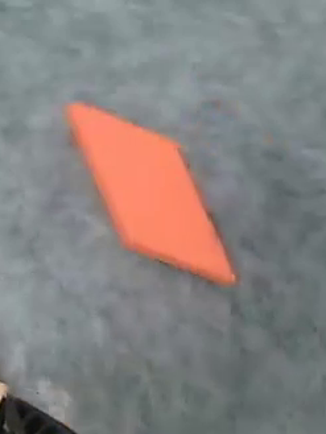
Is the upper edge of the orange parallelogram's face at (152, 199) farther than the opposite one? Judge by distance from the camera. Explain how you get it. Normal (right, down, forward): [0.32, -0.25, -0.91]
Result: yes
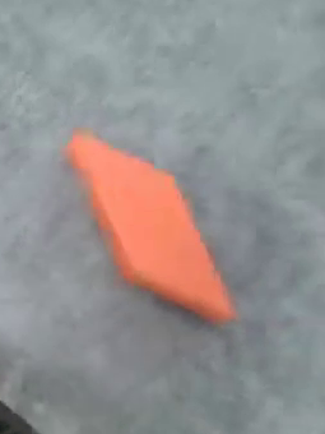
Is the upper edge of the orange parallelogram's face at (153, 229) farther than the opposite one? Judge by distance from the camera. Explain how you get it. Normal (right, down, forward): [0.49, -0.32, -0.81]
Result: yes
